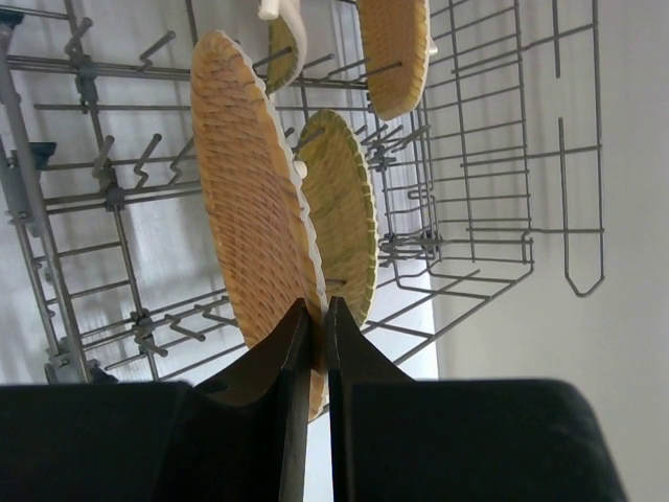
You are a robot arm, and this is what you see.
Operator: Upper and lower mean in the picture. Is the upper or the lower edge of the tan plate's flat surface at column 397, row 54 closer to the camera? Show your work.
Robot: Normal (right, down, forward): x=-0.99, y=0.17, z=-0.03
Result: upper
